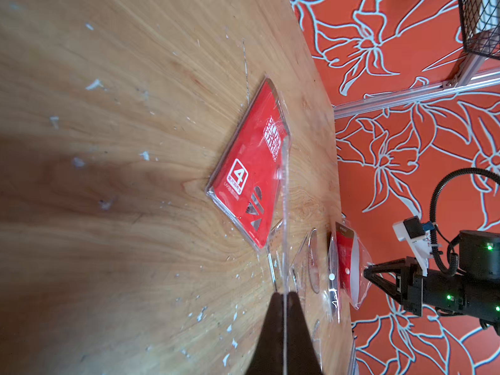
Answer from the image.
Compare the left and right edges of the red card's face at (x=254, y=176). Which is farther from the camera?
Right

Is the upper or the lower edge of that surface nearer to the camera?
Lower

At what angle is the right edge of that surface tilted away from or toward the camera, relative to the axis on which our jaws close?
Away by 66 degrees

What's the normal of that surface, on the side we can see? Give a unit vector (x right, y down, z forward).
(0.84, -0.10, -0.53)

